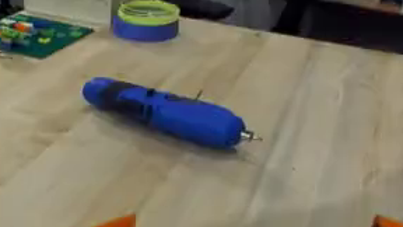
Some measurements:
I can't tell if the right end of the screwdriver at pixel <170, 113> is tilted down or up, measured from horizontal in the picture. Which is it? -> Down.
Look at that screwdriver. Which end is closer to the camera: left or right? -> The right end.
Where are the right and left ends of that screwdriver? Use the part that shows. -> <257, 140> and <83, 86>
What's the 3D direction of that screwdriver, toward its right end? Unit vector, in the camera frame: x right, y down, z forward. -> (0.89, 0.27, -0.37)
